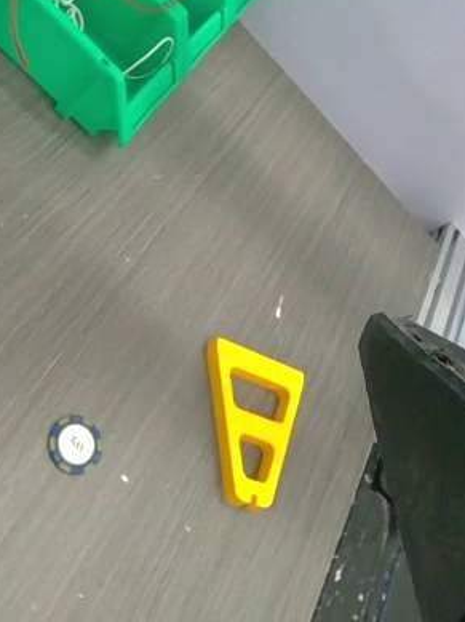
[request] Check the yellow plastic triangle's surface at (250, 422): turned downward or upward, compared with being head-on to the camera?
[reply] Upward.
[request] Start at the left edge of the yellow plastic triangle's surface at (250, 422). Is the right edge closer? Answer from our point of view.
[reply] No.
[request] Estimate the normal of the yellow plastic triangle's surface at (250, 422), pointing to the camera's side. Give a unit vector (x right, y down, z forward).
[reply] x=0.61, y=-0.34, z=-0.72
